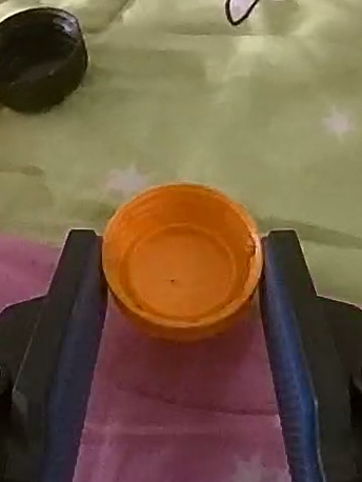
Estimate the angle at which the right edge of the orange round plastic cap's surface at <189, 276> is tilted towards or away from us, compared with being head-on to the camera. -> 6 deg towards.
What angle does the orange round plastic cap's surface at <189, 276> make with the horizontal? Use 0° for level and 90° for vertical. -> 4 deg.
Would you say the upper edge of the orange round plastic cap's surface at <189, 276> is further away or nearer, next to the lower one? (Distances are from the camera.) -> Further away.
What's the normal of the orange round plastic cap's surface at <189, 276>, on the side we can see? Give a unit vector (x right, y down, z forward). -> (-0.10, -0.41, -0.91)
